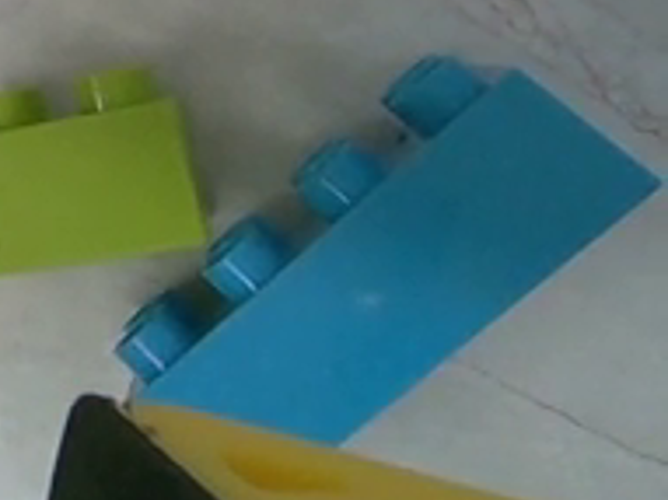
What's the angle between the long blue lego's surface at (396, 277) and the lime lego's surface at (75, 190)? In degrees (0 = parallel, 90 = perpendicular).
0 deg
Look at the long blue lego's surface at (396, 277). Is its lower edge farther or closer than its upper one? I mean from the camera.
Farther
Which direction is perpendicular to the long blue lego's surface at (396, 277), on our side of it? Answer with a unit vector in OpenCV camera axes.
(0.06, 0.13, -0.99)
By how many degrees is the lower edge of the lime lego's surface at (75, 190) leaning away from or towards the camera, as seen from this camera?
Away by 5 deg
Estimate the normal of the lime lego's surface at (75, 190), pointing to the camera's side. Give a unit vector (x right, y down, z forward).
(0.05, 0.12, -0.99)
